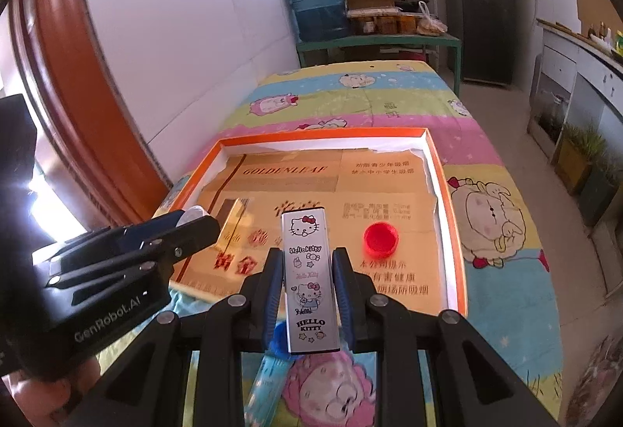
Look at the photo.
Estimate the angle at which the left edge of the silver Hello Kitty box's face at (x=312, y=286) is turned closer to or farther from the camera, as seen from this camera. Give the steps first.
Normal (right, down, forward): x=-0.10, y=-0.46, z=-0.88
Result: farther by 5 degrees

